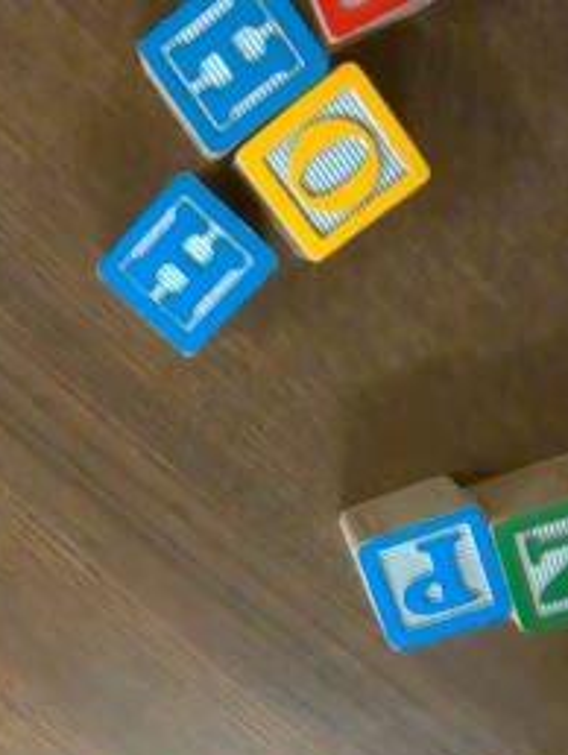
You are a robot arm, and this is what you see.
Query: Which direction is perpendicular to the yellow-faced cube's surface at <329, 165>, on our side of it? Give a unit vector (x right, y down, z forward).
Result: [0.09, 0.24, -0.97]
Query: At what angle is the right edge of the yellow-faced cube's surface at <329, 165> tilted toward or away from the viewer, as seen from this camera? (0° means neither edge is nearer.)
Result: 7 degrees away
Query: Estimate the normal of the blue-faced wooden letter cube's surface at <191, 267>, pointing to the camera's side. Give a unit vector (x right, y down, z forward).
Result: [0.13, 0.20, -0.97]
